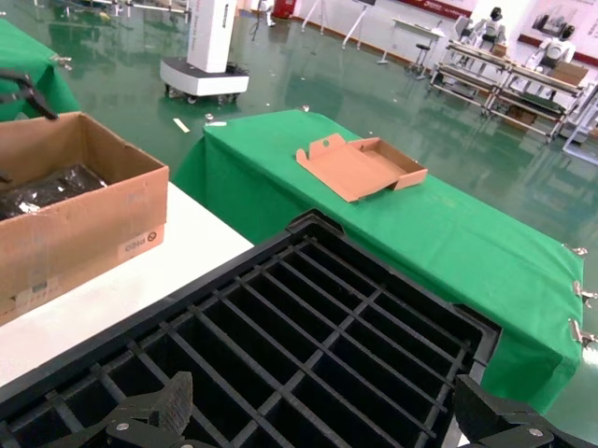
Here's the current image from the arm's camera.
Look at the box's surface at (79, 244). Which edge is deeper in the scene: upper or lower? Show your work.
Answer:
Normal (right, down, forward): x=0.76, y=0.53, z=-0.38
Result: the lower edge
